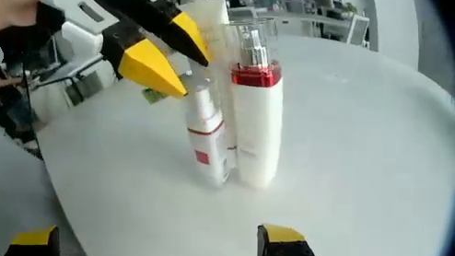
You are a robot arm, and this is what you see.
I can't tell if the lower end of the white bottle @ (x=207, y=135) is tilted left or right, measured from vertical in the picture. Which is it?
Right.
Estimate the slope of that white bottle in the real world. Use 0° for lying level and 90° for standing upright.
85 deg.
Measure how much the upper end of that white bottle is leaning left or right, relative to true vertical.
0 deg.
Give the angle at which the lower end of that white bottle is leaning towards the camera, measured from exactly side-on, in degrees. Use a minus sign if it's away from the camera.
-34
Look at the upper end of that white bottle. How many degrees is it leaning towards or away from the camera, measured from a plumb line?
Away from the camera by 5 deg.
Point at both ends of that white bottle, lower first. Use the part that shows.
(x=216, y=186) and (x=195, y=85)
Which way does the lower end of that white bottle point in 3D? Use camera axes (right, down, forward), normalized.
(0.12, 0.86, 0.50)
